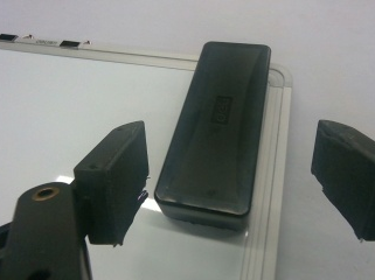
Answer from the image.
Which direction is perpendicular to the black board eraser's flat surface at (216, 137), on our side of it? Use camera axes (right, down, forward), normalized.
(-0.14, -0.51, -0.85)

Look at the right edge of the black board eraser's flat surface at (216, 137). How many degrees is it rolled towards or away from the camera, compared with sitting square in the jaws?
Towards by 4 degrees

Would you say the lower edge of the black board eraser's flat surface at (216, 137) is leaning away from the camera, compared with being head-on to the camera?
No

